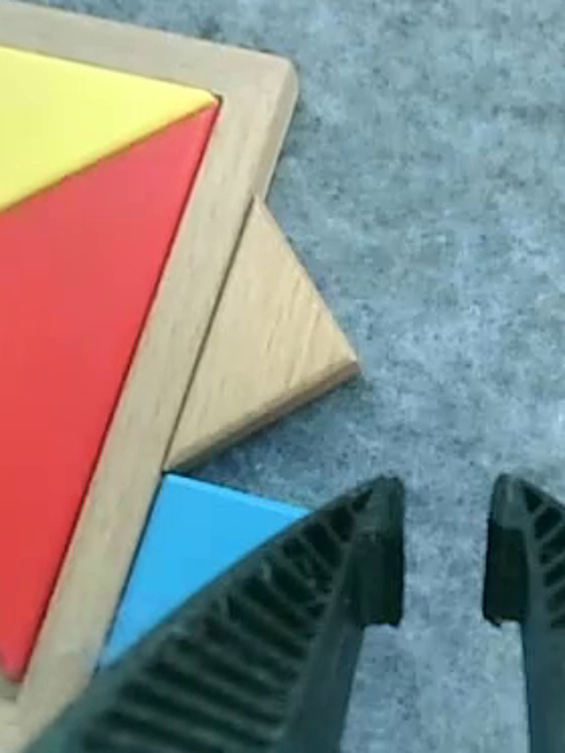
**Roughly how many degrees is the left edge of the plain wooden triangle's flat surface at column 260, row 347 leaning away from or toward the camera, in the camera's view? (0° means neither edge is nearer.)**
13 deg away from the camera

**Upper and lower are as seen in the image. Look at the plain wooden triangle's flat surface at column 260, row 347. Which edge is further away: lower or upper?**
the upper edge

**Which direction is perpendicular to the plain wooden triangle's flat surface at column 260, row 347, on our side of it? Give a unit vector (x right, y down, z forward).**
[-0.20, -0.23, -0.95]

